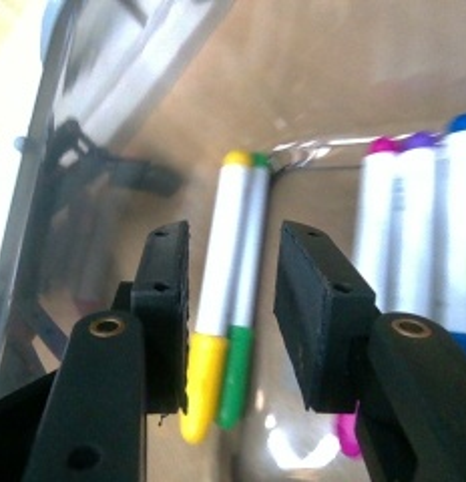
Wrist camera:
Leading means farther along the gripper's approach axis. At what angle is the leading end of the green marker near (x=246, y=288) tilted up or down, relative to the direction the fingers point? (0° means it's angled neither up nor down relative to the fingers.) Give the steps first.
Ends: upper (x=261, y=155); lower (x=231, y=429)
Axis, lower to upper (right, down, forward): (0.11, -0.98, 0.18)
Fingers: (-0.10, -0.31, 0.95)
Result: Up by 62 deg
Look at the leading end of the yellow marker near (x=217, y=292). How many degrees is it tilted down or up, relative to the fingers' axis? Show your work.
Ends: upper (x=237, y=151); lower (x=196, y=443)
Axis, lower to upper (right, down, forward): (0.13, -0.97, 0.22)
Fingers: (-0.10, -0.31, 0.95)
Result: Up by 60 deg
